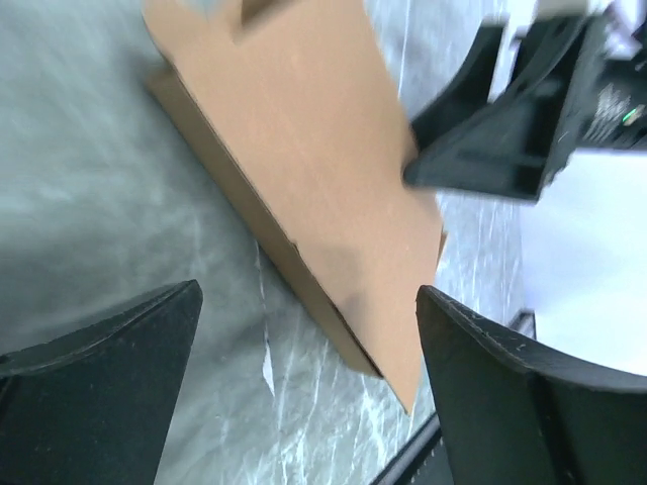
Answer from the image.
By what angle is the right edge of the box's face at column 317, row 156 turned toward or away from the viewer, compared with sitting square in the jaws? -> 57° away from the viewer.
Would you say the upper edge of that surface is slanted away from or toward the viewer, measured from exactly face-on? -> Away from the viewer.
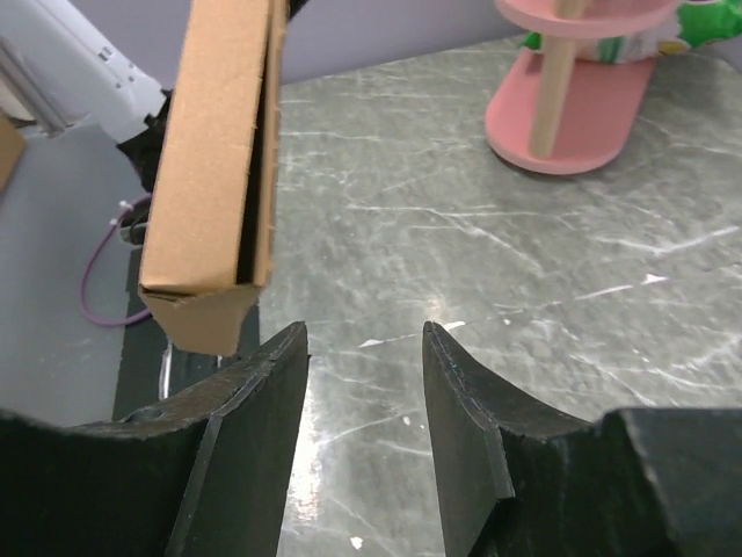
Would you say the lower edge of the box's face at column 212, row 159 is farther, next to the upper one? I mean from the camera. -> Nope.
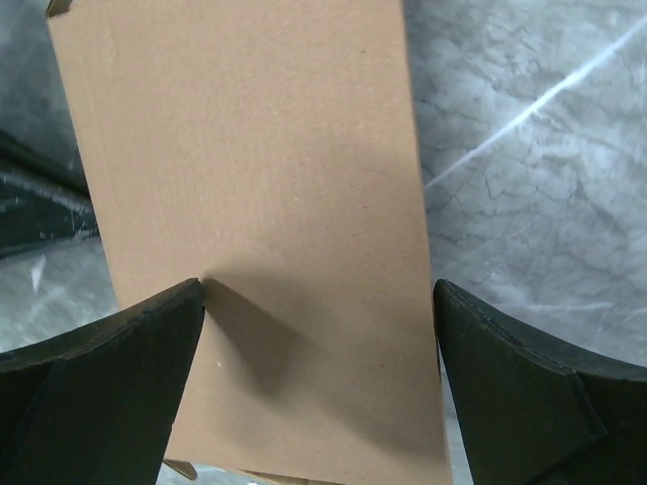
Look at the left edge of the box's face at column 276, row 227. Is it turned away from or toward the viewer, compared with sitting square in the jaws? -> Away from the viewer.
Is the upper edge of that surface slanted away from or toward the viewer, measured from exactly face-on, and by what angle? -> 12° toward the viewer.
